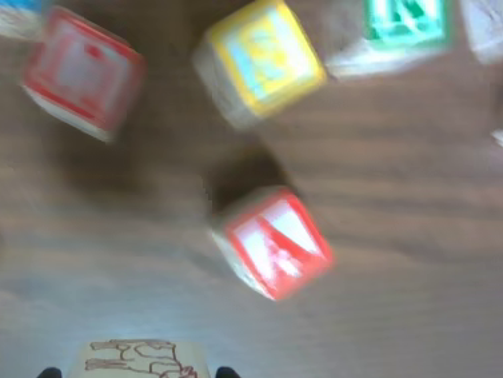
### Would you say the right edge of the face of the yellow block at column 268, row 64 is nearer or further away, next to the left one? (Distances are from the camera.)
further away

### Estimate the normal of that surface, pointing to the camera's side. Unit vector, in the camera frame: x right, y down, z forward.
(0.30, -0.01, -0.95)

